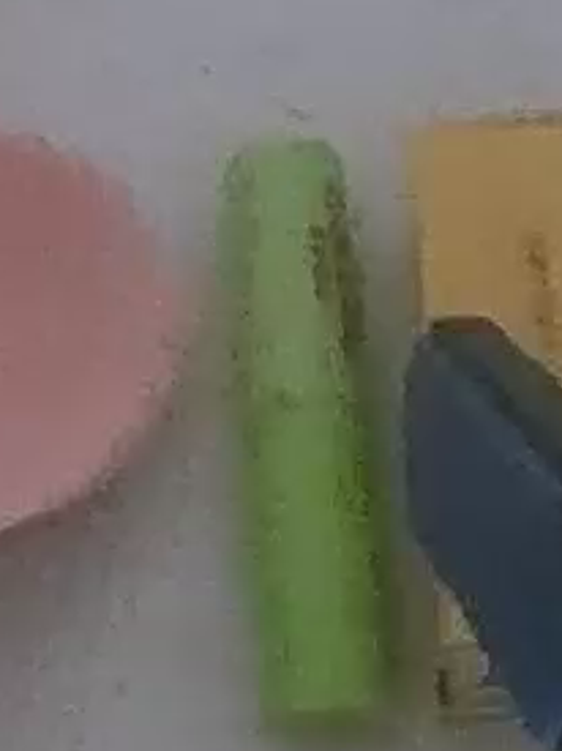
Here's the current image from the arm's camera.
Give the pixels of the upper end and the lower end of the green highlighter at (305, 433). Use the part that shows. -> (278, 140) and (330, 724)
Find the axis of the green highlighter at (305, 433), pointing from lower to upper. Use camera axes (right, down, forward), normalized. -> x=-0.09, y=-0.93, z=0.36
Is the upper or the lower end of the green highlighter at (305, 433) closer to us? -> lower
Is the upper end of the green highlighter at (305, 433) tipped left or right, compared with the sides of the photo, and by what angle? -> left by 5°
